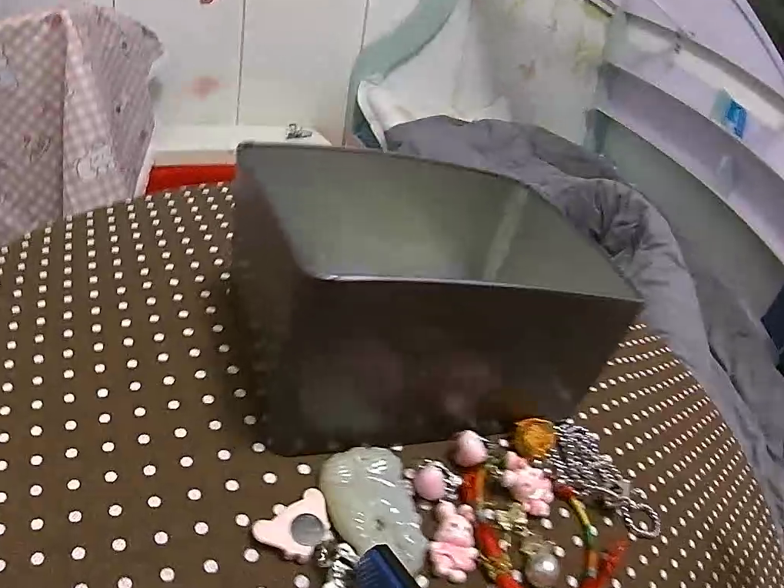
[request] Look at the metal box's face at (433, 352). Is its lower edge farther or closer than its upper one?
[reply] farther
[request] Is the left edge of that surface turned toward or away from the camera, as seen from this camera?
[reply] toward
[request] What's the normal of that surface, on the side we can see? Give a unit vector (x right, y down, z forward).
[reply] (0.38, 0.59, -0.71)
